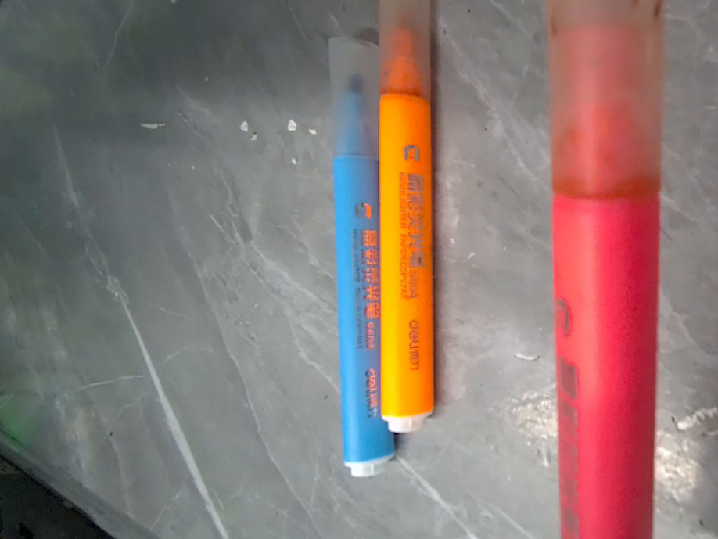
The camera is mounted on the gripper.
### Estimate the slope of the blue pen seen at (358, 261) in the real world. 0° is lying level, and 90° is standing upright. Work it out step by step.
Ends: upper (355, 38); lower (362, 477)
Axis, lower to upper (right, down, forward): [-0.01, -1.00, 0.02]
Up: [-0.74, 0.02, -0.67]
Result: 1°

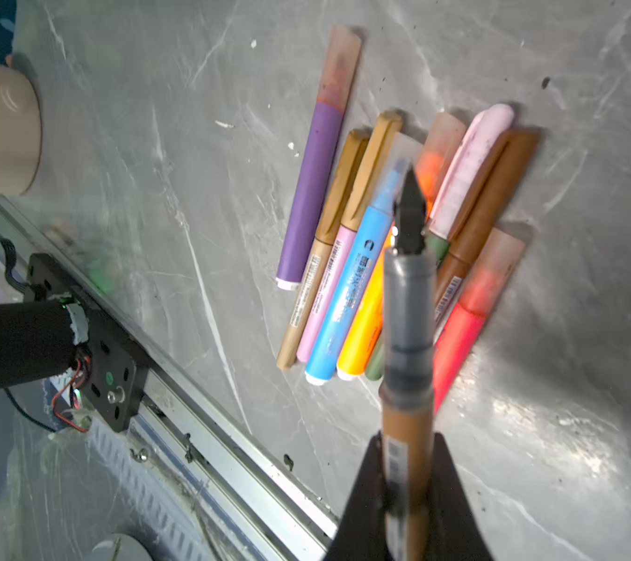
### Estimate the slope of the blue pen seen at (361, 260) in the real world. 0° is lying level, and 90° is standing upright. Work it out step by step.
Ends: upper (410, 137); lower (313, 384)
Axis, lower to upper (right, down, forward): [0.33, -0.89, -0.31]
Up: [-0.63, 0.06, -0.77]
Result: 2°

